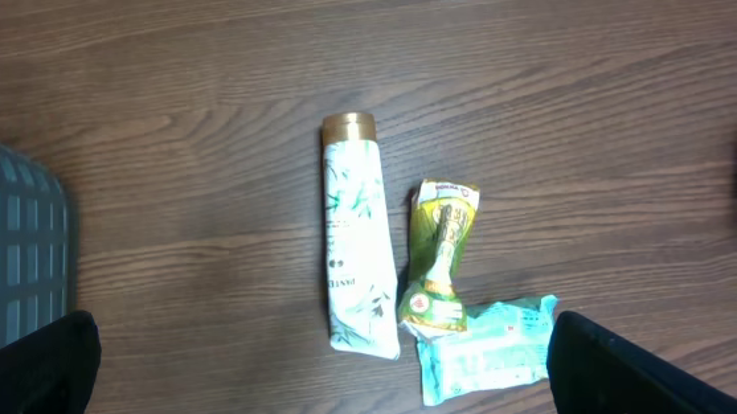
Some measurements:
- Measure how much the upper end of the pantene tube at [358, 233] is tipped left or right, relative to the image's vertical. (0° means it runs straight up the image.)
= left by 4 degrees
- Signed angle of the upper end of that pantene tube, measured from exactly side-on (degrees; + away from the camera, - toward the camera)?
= 0
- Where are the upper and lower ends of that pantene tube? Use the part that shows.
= [349, 113] and [367, 360]
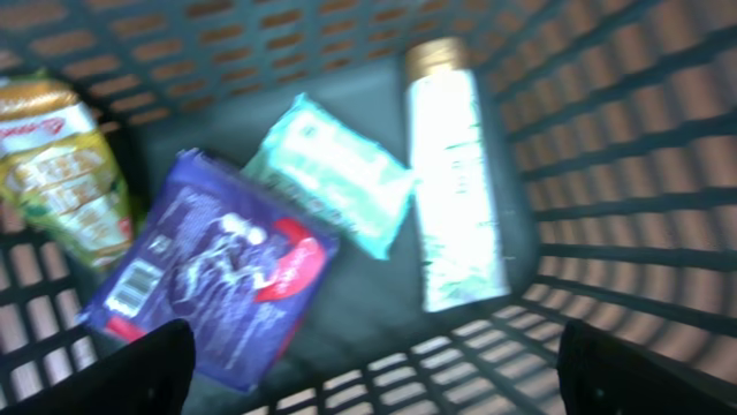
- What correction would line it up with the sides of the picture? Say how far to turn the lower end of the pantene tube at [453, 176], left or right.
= turn it left by 8 degrees
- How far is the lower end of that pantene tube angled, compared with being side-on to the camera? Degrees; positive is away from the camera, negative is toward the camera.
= 1
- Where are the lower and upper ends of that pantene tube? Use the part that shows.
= [471, 308] and [434, 40]
